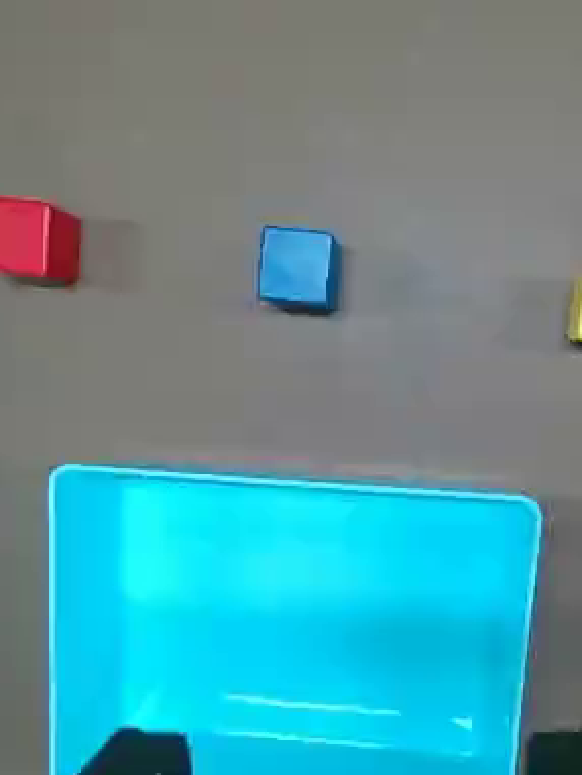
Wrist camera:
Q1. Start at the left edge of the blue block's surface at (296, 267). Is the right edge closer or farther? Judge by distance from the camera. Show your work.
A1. Normal (right, down, forward): [-0.21, 0.00, -0.98]
Result: closer

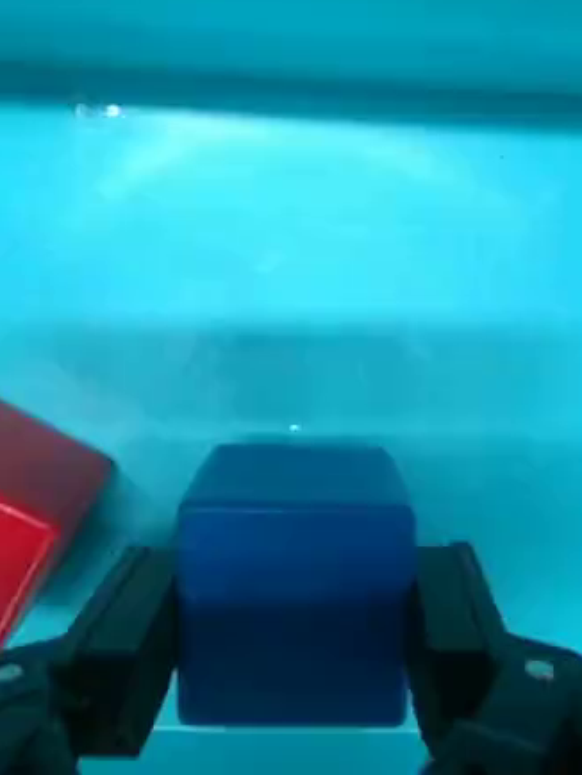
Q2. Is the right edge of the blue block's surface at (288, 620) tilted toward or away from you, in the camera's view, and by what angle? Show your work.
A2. Normal (right, down, forward): [-0.03, 0.14, -0.99]
Result: toward by 2 degrees

